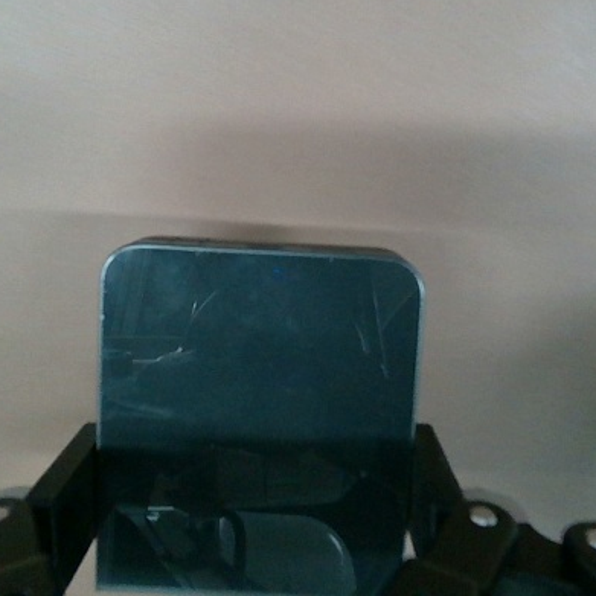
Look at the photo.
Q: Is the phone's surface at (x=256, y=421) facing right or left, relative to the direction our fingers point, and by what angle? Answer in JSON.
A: {"direction": "left", "degrees": 1}
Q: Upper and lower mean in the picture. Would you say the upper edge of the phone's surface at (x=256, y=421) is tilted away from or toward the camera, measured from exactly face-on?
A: Toward
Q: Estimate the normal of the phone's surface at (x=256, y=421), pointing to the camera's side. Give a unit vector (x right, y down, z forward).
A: (-0.02, 0.13, -0.99)
